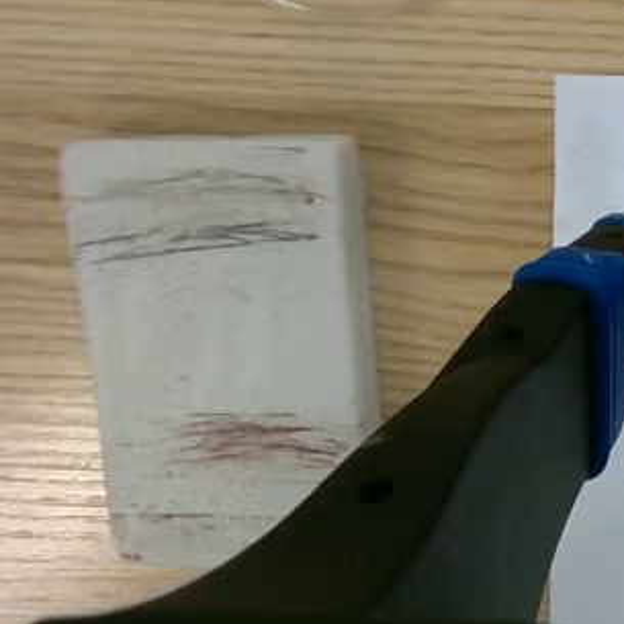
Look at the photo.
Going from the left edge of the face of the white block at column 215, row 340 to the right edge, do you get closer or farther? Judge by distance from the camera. Closer
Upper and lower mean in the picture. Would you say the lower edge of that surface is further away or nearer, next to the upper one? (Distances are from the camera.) Further away
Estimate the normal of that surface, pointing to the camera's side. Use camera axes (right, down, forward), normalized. (-0.39, 0.26, -0.88)
